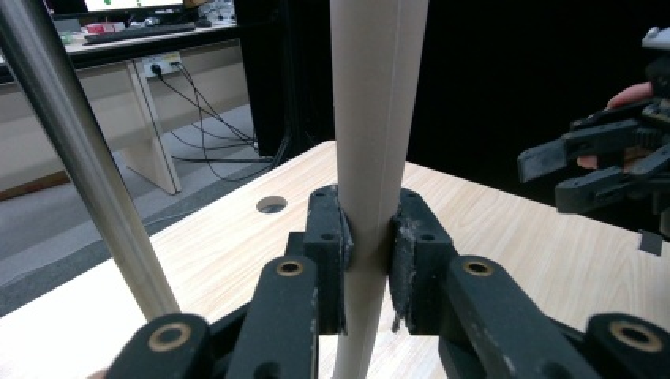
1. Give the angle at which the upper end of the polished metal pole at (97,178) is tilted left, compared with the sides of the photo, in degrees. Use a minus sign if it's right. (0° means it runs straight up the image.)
27
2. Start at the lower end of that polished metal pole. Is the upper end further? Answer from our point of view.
Nope
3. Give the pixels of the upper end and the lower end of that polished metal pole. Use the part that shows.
(6,0) and (165,317)
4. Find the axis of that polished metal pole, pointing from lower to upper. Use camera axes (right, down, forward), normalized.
(-0.06, -0.85, -0.53)
